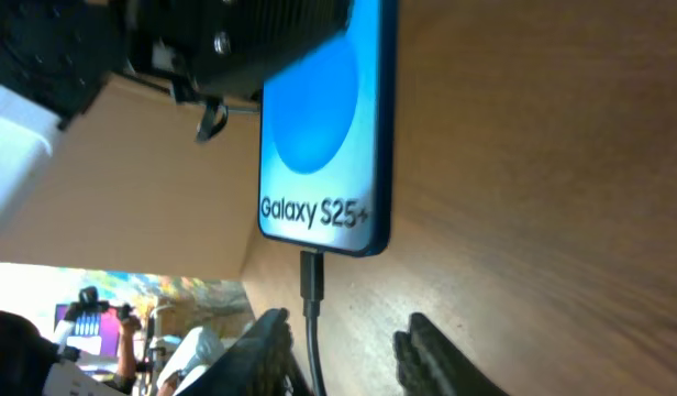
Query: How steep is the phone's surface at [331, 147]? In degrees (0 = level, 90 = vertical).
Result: 16 degrees
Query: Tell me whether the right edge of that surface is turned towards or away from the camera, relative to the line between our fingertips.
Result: towards
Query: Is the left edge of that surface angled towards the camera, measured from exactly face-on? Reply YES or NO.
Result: NO
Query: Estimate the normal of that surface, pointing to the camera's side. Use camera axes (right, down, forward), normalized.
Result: (-0.75, 0.02, -0.66)
